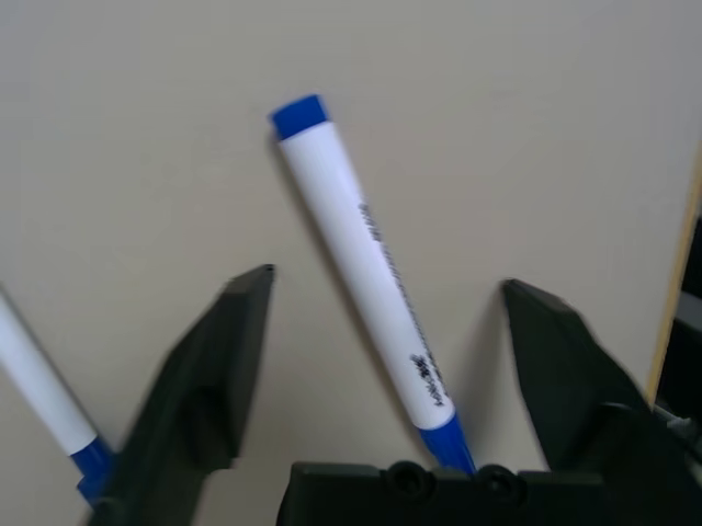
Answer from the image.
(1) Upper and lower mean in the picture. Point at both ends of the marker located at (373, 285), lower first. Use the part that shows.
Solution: (458, 478) and (292, 103)
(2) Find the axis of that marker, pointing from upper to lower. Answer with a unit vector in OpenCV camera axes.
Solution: [0.40, 0.88, 0.25]
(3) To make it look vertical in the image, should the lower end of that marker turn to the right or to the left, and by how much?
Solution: turn it 24 degrees left
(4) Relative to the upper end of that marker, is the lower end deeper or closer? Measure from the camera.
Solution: deeper
